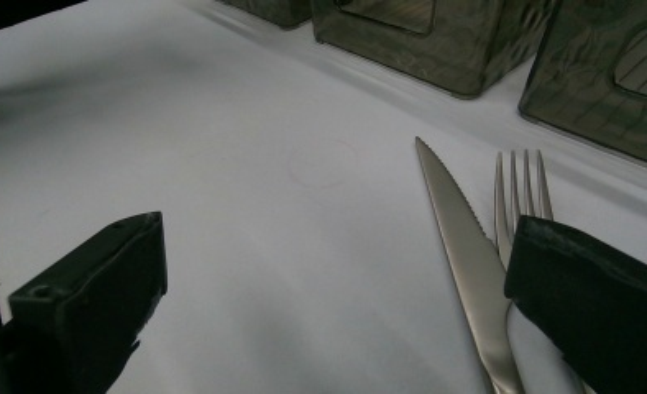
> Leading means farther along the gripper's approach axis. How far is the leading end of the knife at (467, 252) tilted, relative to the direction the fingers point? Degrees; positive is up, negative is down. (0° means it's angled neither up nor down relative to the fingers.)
33
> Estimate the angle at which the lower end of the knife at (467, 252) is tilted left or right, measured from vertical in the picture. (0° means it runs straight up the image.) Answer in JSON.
{"direction": "right", "degrees": 19}
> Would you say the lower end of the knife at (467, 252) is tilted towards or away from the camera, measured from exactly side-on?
Towards.
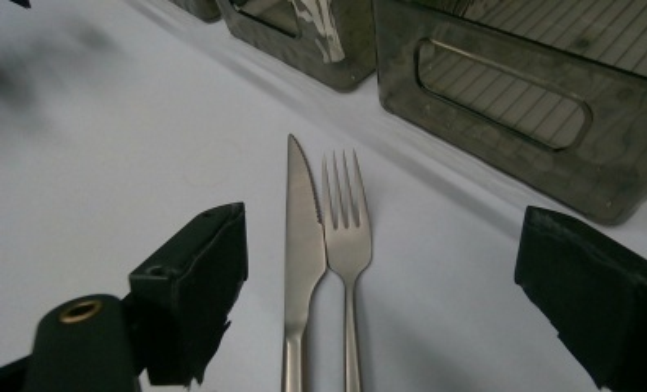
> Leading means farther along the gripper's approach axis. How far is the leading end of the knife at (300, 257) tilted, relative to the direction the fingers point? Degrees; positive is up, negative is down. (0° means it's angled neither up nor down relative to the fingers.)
40
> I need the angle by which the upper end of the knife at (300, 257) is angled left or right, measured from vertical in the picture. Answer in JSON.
{"direction": "right", "degrees": 2}
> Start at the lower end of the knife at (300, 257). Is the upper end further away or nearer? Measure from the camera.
Further away.
